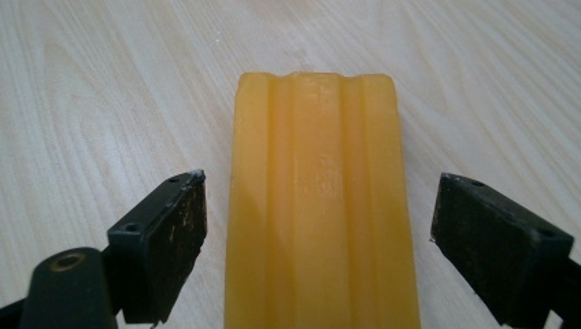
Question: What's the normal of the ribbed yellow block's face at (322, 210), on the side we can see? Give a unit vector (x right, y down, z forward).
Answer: (0.03, -0.30, -0.95)

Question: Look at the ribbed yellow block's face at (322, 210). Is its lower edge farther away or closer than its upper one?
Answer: closer

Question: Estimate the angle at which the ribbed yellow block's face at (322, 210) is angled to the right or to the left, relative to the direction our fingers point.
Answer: to the right by 2 degrees

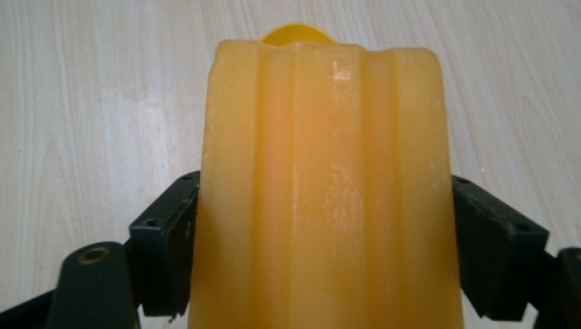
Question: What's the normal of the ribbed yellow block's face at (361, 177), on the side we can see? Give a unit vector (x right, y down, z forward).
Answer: (0.00, -0.17, -0.98)

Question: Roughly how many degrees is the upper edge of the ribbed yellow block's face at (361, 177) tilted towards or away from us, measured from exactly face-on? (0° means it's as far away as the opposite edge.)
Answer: away from us by 8 degrees

